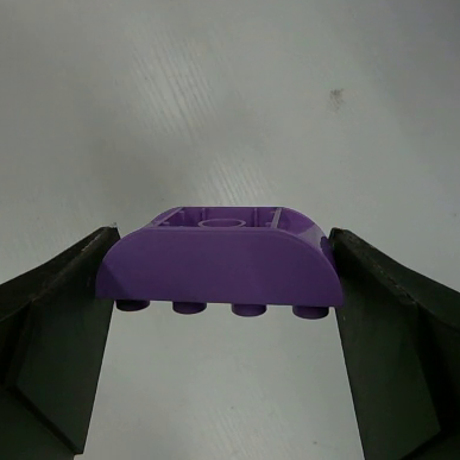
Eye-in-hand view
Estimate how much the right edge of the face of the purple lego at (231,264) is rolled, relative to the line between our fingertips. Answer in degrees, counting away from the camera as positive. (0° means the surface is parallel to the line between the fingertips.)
-8
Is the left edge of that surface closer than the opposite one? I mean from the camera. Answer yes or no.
No
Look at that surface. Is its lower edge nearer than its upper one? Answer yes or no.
No
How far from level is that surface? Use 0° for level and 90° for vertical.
31°
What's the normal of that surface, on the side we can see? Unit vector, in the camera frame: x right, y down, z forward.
x=-0.14, y=0.26, z=-0.96
